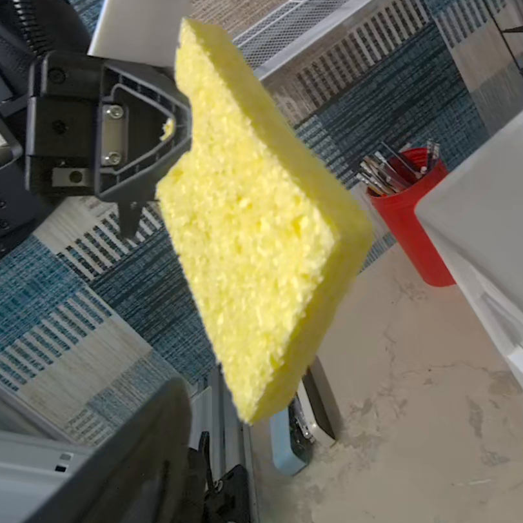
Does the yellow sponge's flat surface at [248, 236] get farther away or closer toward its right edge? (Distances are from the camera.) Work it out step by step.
Normal (right, down, forward): (-0.86, 0.10, -0.50)
Result: closer
